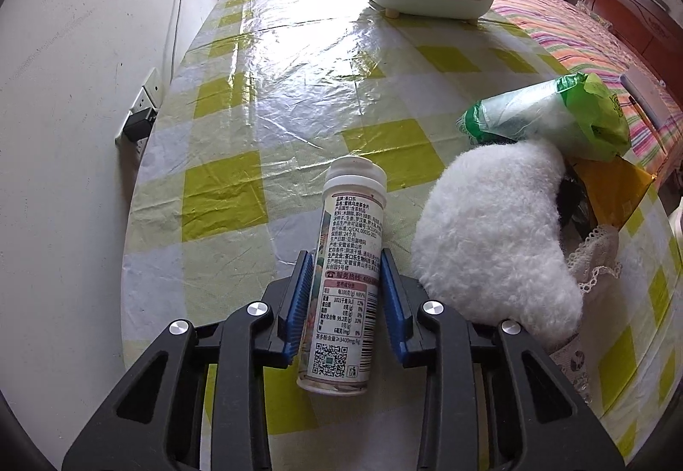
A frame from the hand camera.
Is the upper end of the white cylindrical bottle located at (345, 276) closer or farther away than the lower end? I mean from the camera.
farther away
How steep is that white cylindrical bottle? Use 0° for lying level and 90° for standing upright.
0°
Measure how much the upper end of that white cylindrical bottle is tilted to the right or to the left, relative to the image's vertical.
5° right
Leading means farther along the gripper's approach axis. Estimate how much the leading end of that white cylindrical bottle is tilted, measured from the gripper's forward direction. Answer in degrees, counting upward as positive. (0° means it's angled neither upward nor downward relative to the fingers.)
44
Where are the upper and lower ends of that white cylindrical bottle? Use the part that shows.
(354, 155) and (334, 396)
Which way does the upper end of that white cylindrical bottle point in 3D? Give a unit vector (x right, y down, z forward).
(0.08, -0.92, 0.38)
